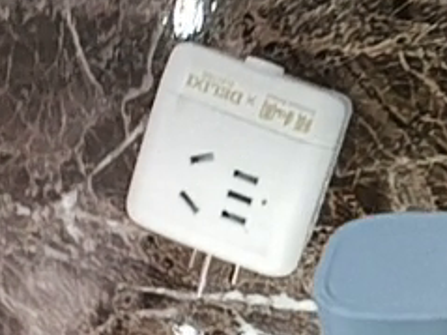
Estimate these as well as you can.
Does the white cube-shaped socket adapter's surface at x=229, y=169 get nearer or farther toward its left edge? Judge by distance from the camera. Farther
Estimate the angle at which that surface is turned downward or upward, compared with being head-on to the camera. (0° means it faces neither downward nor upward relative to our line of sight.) Downward by 7 degrees
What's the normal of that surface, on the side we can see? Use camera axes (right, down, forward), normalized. x=-0.26, y=0.12, z=-0.96
